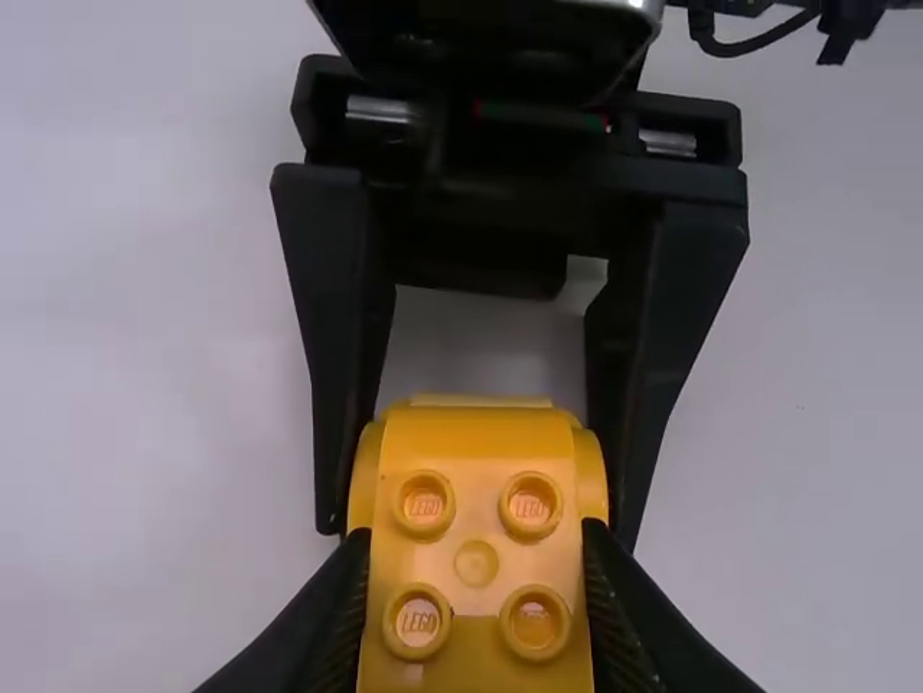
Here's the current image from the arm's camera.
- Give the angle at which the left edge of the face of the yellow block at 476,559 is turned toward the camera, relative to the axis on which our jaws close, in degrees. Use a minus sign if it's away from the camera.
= 1
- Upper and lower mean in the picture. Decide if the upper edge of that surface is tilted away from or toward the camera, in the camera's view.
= away from the camera
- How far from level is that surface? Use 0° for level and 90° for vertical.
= 3 degrees
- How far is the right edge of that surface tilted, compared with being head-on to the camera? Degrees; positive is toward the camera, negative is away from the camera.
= -1
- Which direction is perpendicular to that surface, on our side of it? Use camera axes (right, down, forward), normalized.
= (0.00, -0.50, -0.87)
